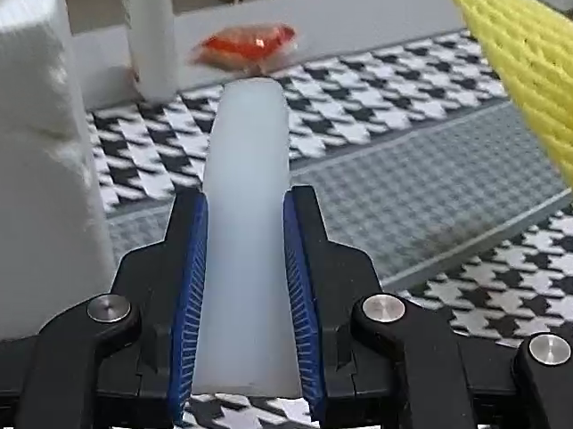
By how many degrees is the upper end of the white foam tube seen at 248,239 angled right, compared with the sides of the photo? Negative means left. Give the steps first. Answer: Ends: upper 252,79; lower 242,397
Result: 2
